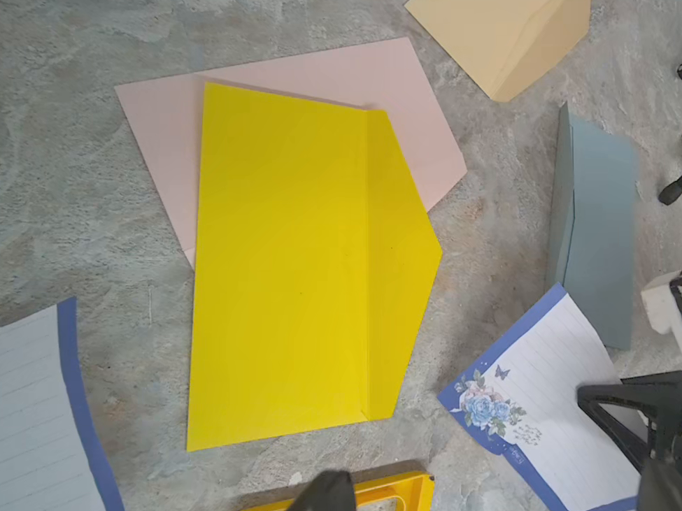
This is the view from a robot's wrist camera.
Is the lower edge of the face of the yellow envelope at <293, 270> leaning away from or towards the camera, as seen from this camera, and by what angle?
Towards the camera by 6 degrees.
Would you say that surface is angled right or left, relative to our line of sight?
Right.
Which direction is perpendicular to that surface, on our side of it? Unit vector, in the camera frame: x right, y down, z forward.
x=0.23, y=-0.14, z=-0.96
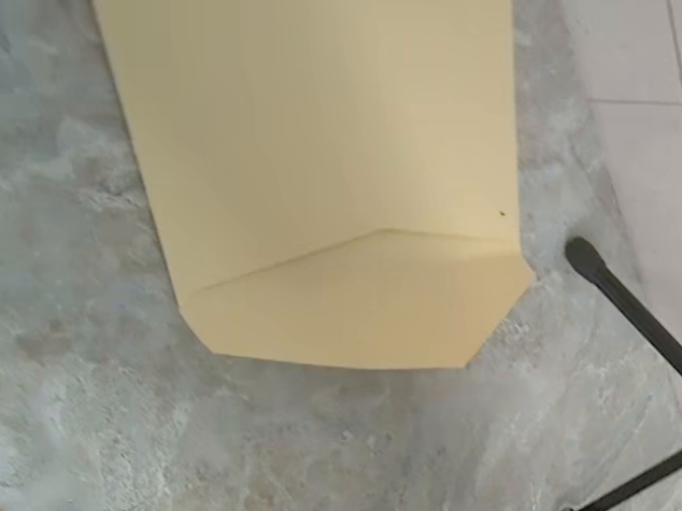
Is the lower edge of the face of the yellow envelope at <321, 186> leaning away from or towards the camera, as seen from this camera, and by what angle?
Away from the camera by 1 degree.
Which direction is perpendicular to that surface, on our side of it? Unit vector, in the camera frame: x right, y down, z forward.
x=0.64, y=0.05, z=-0.76
